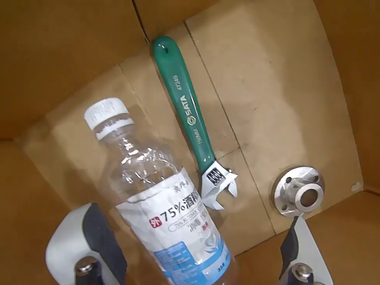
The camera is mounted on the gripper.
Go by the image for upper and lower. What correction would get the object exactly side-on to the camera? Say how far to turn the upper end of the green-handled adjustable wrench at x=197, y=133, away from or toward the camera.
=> turn it 1° away from the camera
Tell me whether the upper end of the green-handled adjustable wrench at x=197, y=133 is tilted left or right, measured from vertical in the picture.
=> left
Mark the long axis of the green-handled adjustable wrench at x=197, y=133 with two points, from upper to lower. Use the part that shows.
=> x=159, y=36 and x=225, y=208
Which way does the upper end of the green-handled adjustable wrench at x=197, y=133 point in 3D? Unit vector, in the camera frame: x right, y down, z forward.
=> [-0.39, -0.92, -0.04]
